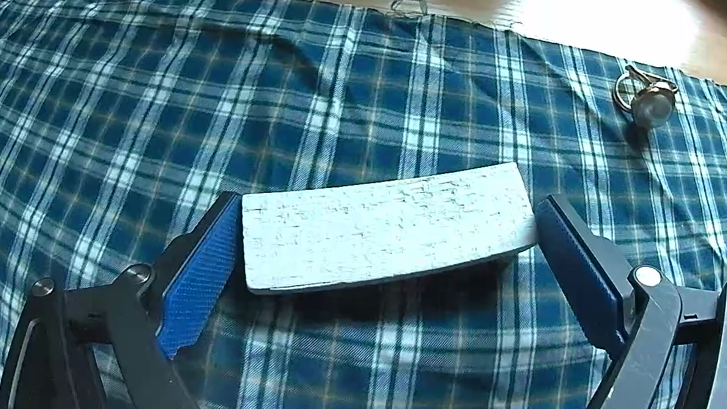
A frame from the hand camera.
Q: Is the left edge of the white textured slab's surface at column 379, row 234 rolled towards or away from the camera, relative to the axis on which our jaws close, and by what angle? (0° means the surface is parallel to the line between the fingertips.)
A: 2 degrees towards
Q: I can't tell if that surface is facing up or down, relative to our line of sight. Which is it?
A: up
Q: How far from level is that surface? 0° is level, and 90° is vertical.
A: 4 degrees
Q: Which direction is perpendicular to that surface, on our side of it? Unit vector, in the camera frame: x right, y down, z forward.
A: x=-0.02, y=-0.35, z=-0.94
